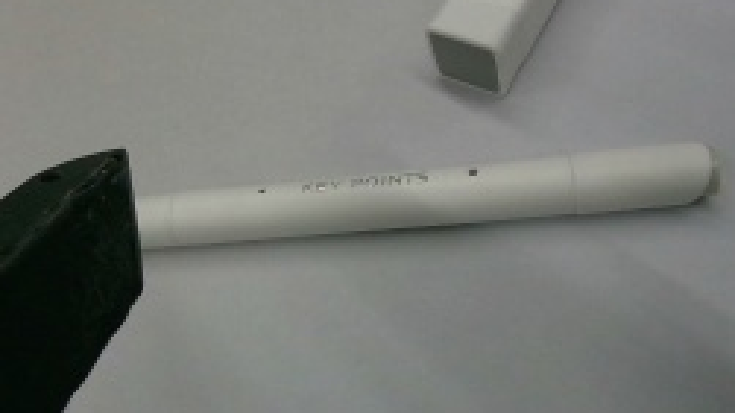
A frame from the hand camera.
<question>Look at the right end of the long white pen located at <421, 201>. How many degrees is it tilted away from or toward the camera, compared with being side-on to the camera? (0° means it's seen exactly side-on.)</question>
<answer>Toward the camera by 11°.</answer>
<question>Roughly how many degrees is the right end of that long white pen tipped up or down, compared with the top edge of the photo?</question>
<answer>Up by 5°.</answer>
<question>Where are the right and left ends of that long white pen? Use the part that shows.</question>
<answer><718, 175> and <136, 226></answer>
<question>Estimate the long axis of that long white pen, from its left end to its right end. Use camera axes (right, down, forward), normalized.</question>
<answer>[0.97, -0.08, -0.25]</answer>
